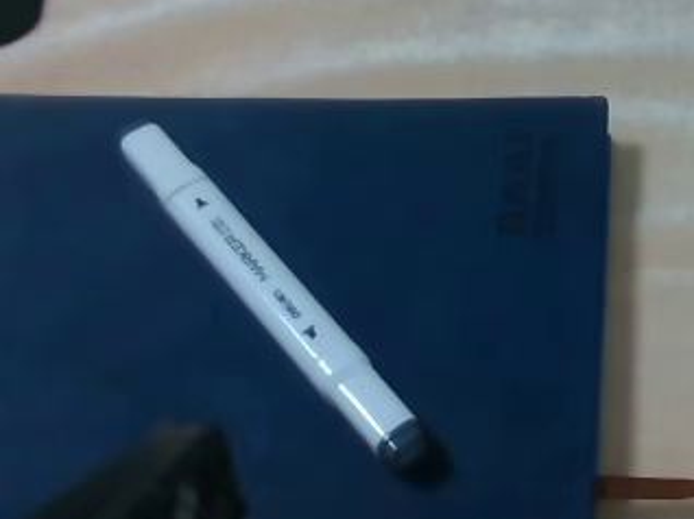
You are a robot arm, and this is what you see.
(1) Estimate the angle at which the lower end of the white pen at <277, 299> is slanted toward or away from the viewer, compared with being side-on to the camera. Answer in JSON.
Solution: {"direction": "toward", "degrees": 35}
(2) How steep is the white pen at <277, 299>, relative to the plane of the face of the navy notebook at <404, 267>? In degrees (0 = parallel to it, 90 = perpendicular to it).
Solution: 0 degrees
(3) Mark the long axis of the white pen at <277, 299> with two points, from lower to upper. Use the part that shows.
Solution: <414, 462> and <133, 129>
